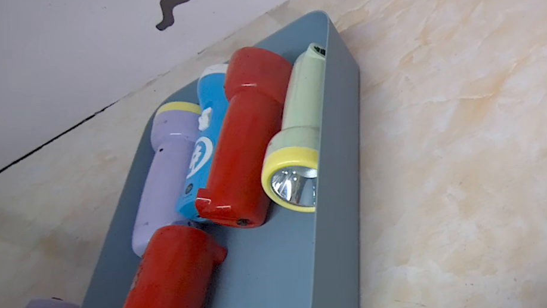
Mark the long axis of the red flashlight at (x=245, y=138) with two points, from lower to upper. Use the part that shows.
(x=224, y=225) and (x=267, y=50)
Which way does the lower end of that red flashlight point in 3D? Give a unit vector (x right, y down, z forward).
[-0.22, 0.88, -0.41]
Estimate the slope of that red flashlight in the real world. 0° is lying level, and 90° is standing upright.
8 degrees
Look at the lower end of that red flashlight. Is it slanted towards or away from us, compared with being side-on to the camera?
towards us
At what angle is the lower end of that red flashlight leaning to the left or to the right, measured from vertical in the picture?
to the left by 14 degrees
